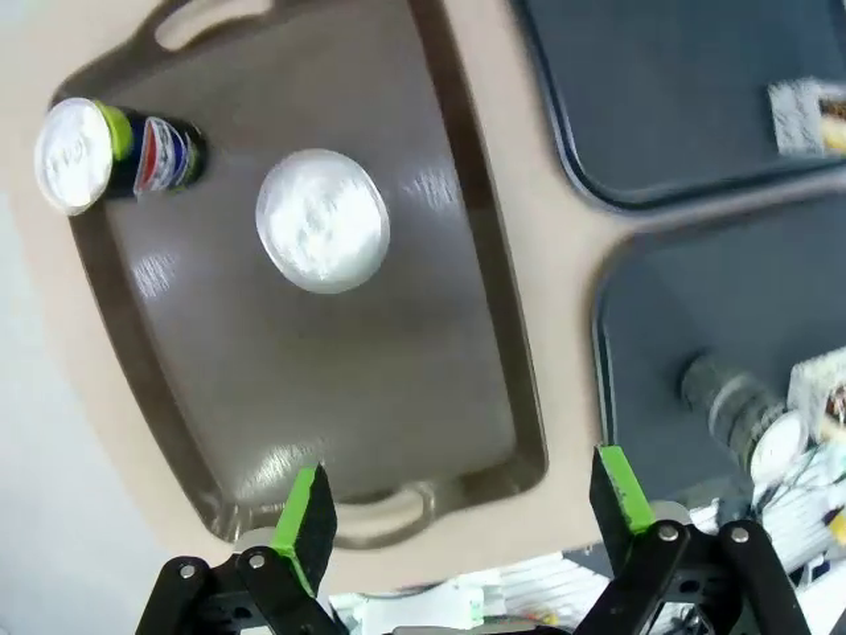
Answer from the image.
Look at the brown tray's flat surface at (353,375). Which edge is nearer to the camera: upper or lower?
Upper.
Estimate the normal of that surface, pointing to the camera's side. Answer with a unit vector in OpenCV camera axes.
x=0.03, y=0.31, z=-0.95
